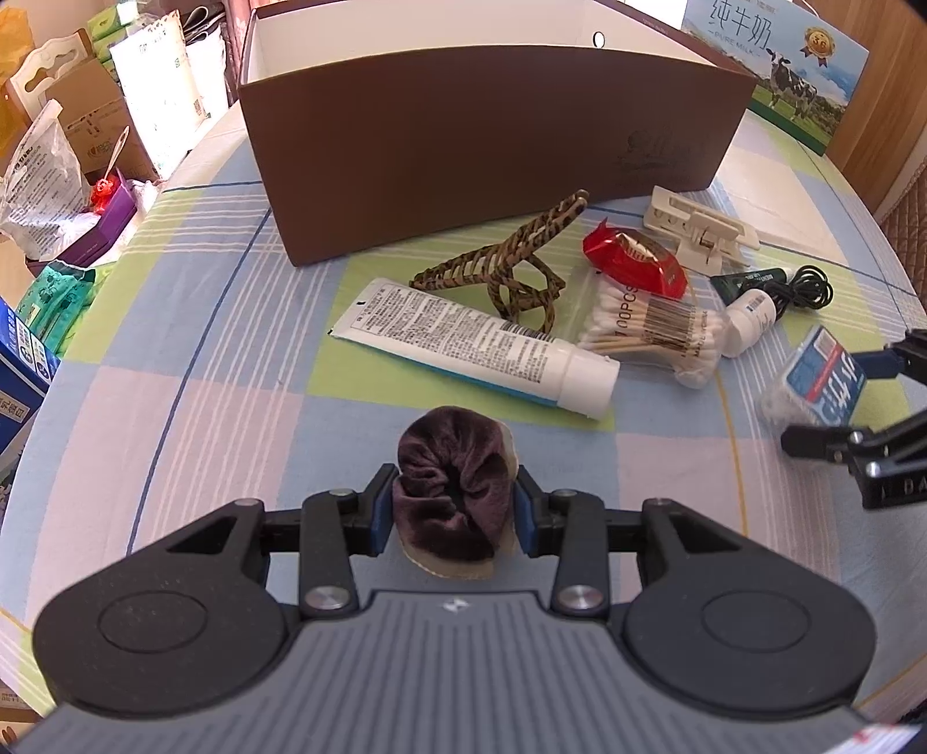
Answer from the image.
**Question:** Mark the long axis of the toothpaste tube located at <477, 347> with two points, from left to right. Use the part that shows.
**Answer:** <341, 298> and <612, 397>

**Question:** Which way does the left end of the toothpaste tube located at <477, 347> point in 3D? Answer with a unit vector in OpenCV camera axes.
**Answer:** x=-0.87, y=-0.35, z=0.35

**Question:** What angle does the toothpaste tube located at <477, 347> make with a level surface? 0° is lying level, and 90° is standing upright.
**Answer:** 9°

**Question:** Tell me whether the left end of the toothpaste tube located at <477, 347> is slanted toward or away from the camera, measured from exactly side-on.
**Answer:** Away from the camera

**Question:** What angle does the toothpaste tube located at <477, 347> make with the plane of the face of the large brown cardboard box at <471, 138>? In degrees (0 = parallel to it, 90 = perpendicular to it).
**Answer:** 43°

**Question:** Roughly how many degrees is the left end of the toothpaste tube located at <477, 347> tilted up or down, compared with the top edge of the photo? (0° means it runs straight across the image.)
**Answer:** 20° up

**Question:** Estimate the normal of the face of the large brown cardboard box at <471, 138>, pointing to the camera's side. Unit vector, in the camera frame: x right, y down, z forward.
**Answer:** x=0.27, y=0.85, z=-0.45

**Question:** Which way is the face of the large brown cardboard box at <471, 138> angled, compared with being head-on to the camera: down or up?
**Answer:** Down

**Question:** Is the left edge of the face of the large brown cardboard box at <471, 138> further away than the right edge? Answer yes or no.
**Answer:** No

